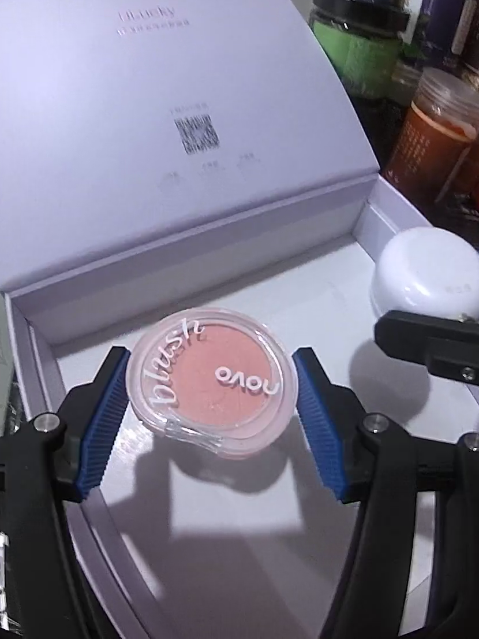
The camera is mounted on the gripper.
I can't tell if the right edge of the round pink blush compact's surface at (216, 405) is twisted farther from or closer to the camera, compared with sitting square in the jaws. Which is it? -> Farther.
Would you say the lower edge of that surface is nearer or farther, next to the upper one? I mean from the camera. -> Nearer.
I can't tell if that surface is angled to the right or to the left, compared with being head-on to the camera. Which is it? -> Right.
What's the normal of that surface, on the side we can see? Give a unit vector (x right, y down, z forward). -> x=0.24, y=-0.51, z=-0.82
